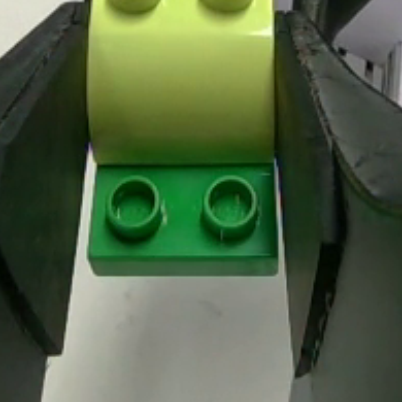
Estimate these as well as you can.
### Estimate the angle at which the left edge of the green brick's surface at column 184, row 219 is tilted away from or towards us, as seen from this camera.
4 degrees away from us.

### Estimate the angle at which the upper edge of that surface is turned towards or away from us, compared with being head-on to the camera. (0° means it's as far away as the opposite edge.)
20 degrees away from us.

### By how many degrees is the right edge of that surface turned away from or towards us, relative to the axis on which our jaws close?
2 degrees towards us.

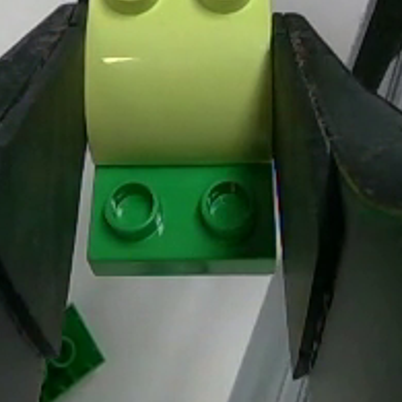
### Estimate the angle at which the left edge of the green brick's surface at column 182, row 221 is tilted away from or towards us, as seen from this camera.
5 degrees away from us.

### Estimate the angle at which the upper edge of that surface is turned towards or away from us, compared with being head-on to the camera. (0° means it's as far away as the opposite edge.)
12 degrees away from us.

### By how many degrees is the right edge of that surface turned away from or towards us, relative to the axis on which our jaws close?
3 degrees towards us.

